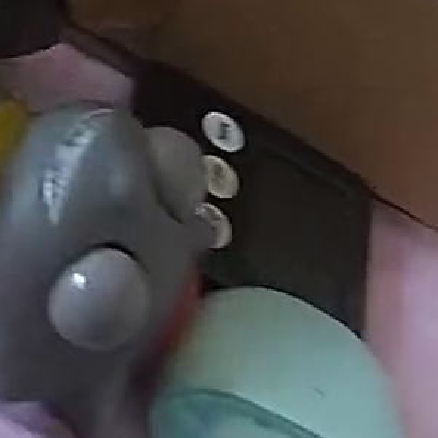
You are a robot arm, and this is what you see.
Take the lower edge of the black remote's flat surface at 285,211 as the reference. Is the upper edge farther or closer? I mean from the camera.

Farther.

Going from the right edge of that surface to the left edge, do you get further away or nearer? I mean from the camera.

Nearer.

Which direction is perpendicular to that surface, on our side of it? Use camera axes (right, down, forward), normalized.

x=0.53, y=-0.52, z=-0.67

